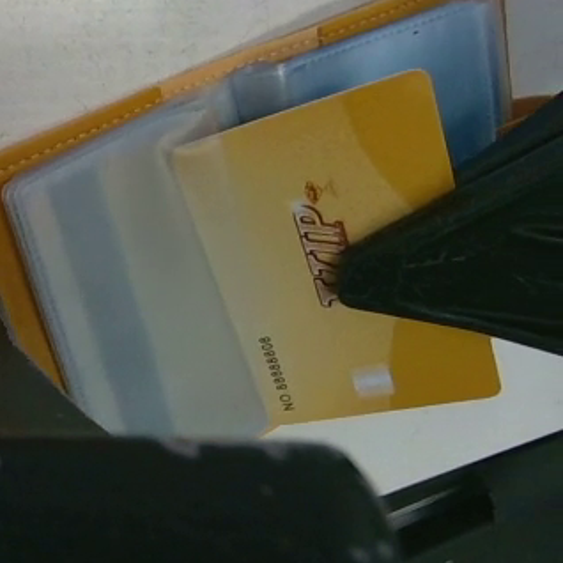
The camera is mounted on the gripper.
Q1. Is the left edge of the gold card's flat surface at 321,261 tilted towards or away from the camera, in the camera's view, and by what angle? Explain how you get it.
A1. Normal (right, down, forward): x=0.07, y=0.40, z=-0.92
Result: 7 degrees towards the camera

